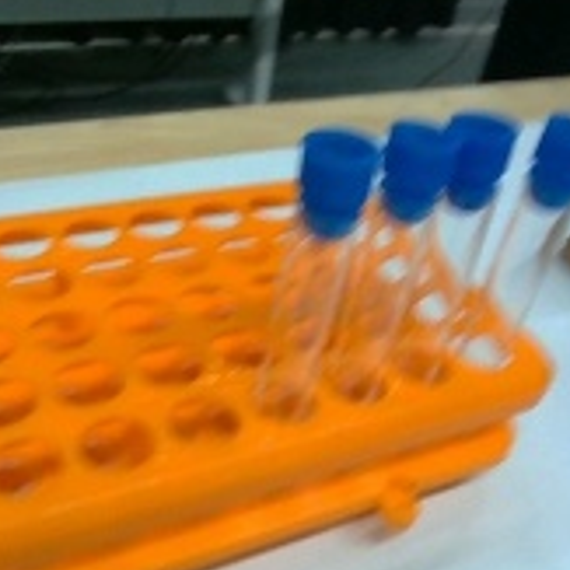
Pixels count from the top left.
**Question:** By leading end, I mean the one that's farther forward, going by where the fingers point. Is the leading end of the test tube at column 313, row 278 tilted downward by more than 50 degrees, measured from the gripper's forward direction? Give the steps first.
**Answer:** Ends: lower column 281, row 418; upper column 346, row 130
Axis, upper to lower (right, down, forward): x=-0.15, y=0.79, z=0.59
Fingers: x=-0.08, y=-0.20, z=0.98
Result: yes

